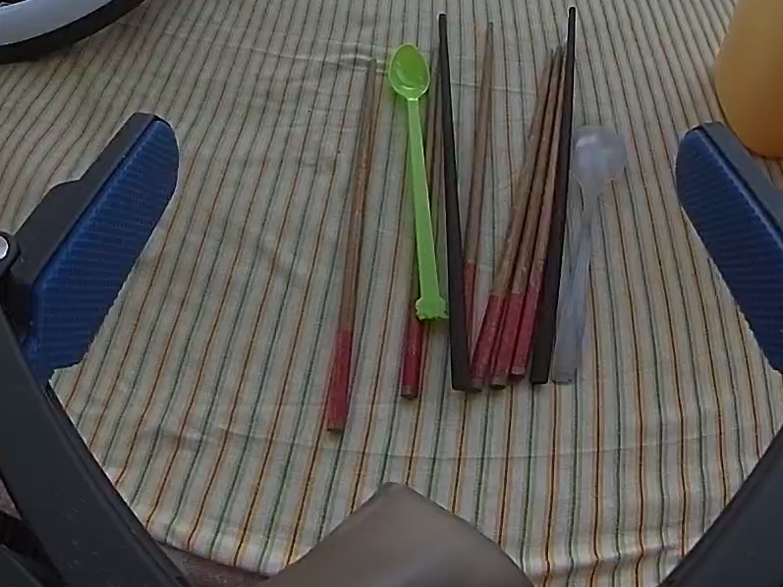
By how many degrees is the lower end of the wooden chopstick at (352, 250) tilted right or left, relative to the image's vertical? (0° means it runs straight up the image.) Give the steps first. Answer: Ends: lower (335, 432); upper (373, 65)
Result: left by 6 degrees
